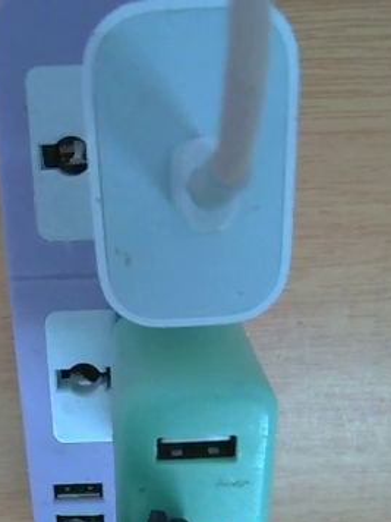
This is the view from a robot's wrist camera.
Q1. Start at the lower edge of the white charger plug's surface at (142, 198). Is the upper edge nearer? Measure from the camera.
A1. Yep

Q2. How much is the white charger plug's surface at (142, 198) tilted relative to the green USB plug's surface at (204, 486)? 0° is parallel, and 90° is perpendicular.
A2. 5°

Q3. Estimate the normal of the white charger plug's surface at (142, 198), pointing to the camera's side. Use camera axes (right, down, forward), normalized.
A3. [0.10, 0.28, -0.96]

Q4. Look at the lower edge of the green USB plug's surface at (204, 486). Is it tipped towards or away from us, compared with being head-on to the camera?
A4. Away

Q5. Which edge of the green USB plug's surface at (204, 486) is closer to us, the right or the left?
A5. Left

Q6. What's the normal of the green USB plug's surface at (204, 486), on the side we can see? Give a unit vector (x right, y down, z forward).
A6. [0.12, 0.20, -0.97]

